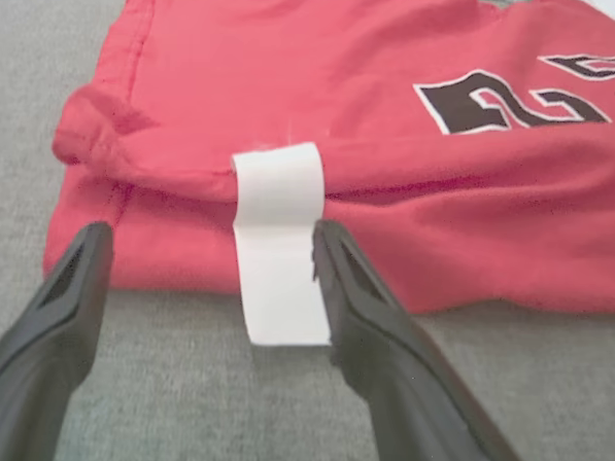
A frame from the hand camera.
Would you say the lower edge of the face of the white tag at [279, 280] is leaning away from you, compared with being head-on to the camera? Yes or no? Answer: No.
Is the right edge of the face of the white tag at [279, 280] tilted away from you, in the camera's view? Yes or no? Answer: Yes.
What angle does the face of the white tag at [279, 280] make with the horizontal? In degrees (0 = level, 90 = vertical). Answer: 14 degrees.
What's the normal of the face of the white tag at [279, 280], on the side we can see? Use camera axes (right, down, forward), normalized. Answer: [0.24, -0.46, -0.85]
